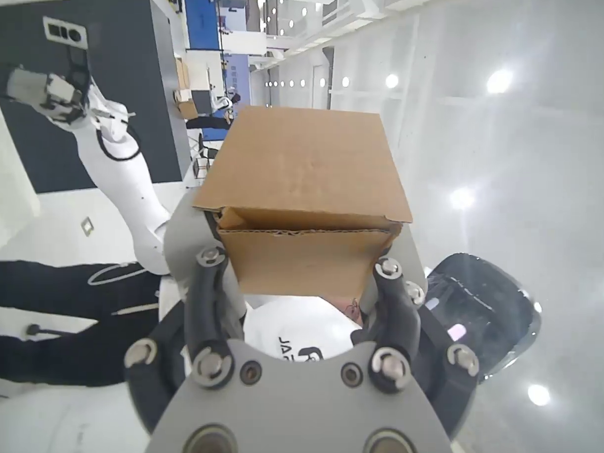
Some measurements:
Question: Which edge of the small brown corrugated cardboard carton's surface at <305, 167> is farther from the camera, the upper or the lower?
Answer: Upper

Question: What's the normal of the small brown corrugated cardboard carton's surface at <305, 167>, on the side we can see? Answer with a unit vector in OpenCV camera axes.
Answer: (0.04, -0.56, -0.83)

